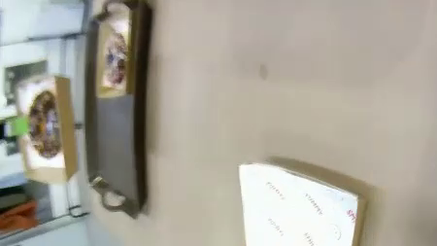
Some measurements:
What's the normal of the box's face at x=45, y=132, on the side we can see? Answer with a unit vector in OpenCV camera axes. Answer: [-0.52, 0.05, -0.86]
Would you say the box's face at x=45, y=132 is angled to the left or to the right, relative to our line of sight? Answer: left
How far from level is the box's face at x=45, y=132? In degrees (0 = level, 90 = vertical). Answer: 21°
